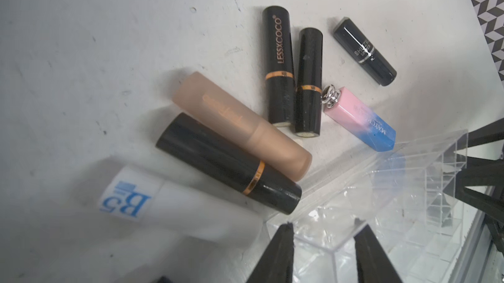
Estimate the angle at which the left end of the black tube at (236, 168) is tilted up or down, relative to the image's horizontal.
31 deg up
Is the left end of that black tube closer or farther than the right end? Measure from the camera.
Closer
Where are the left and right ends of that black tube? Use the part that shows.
(167, 127) and (297, 205)
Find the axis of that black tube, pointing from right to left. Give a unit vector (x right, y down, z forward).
[-0.82, -0.54, -0.21]
